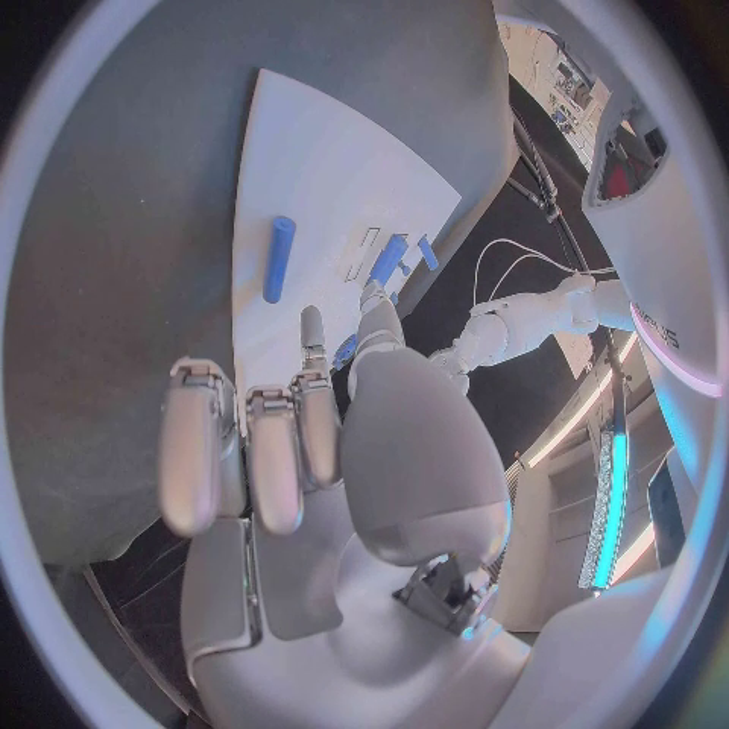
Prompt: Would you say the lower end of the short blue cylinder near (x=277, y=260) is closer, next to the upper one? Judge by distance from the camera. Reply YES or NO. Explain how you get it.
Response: Ends: lower (x=270, y=303); upper (x=286, y=217)
Axis, upper to lower (right, down, forward): x=-0.45, y=0.54, z=0.71
Result: NO

